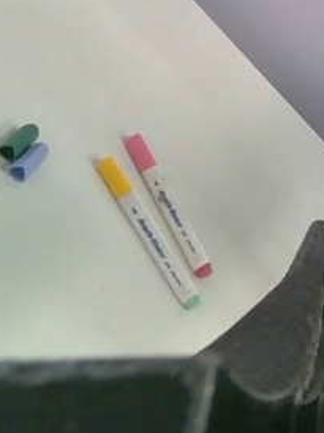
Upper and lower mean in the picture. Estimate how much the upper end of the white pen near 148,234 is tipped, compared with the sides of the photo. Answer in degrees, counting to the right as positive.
-31

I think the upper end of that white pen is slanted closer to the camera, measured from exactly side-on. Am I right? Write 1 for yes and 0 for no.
0

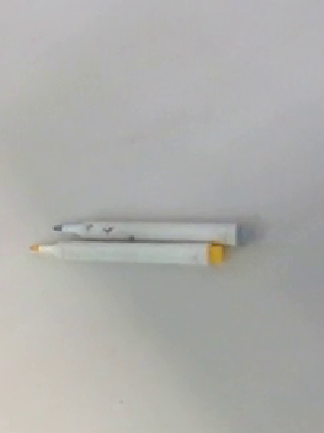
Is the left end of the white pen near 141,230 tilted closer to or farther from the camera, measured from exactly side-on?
Farther from the camera

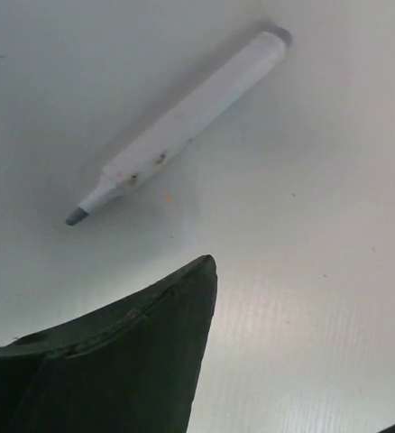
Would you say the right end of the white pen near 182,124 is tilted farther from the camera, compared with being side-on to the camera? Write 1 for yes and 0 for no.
1

